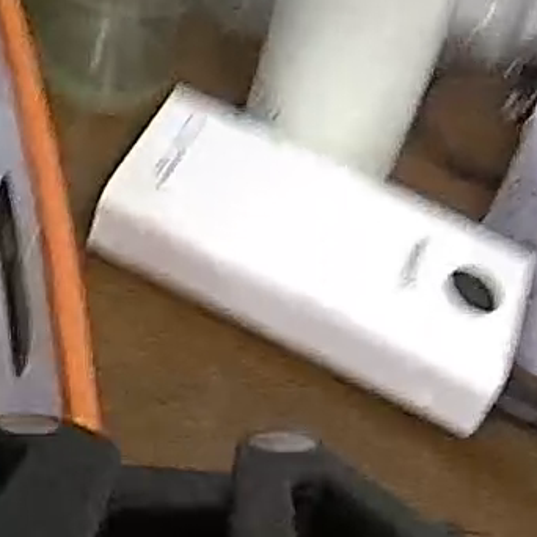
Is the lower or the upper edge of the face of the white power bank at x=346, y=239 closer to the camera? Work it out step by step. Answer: Normal (right, down, forward): x=0.26, y=-0.64, z=-0.72
Result: Lower.
